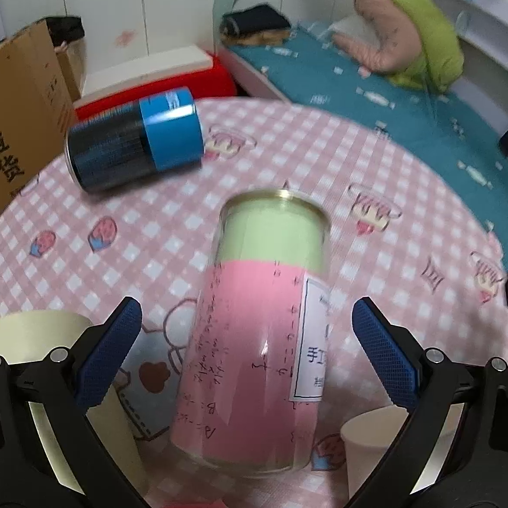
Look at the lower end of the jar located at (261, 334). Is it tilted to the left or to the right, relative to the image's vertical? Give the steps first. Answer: Ends: lower (238, 474); upper (278, 188)
Result: left
